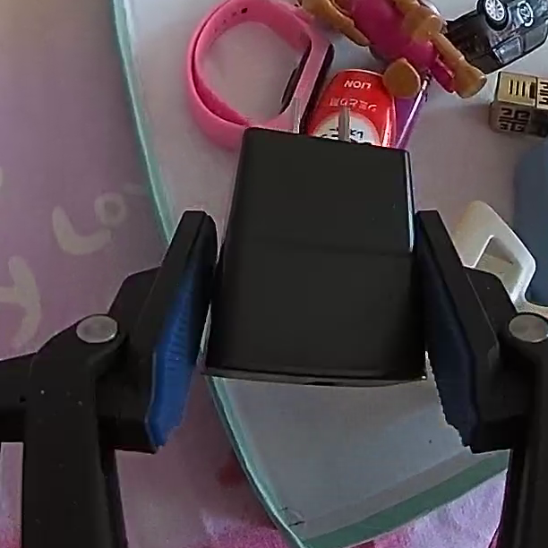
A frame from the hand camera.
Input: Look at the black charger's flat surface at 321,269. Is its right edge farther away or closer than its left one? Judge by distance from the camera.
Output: farther away
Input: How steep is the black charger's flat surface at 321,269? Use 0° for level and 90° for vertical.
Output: 5°
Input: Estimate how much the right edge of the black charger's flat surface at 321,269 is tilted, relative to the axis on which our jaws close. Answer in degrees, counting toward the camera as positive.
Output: -7
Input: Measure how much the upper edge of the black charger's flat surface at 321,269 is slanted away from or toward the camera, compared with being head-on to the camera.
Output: away by 14°
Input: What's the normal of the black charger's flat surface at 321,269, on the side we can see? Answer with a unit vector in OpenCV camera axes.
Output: [0.09, -0.24, -0.97]
